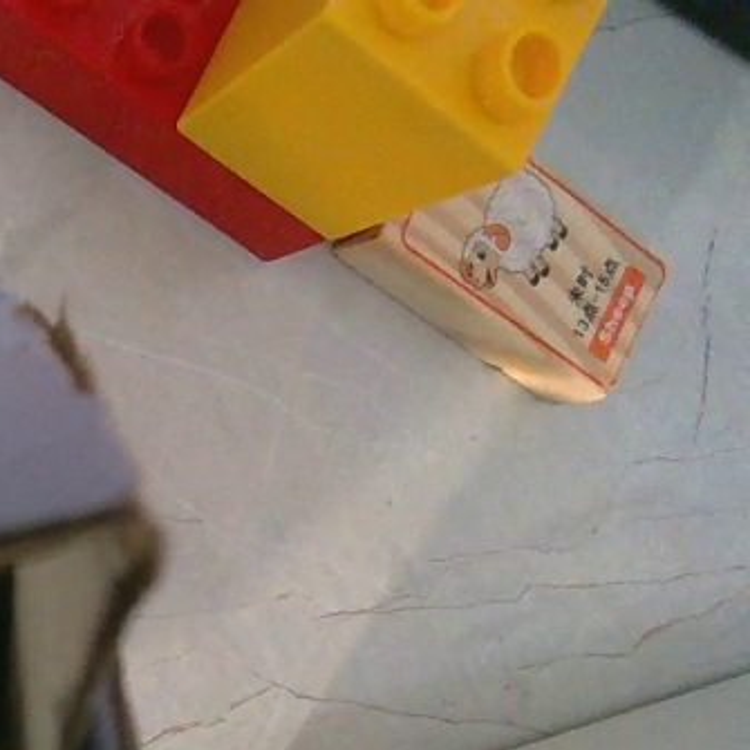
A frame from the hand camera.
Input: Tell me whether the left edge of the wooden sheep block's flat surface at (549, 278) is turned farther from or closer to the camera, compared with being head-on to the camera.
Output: closer to the camera
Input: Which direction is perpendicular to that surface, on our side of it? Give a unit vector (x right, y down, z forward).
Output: [0.60, -0.02, -0.80]
